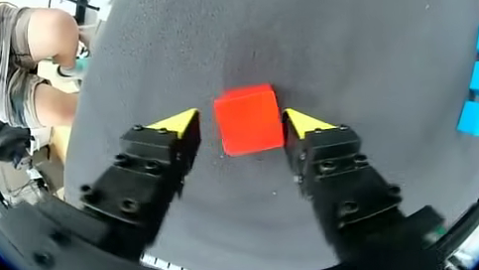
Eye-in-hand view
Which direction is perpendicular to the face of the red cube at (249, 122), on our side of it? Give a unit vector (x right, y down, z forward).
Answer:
[-0.07, 0.34, -0.94]
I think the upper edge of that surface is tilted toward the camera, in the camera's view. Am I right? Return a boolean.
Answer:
True
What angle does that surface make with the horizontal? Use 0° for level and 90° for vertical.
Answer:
3 deg.
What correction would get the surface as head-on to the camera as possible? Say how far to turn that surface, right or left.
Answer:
Turn it 1 deg right.
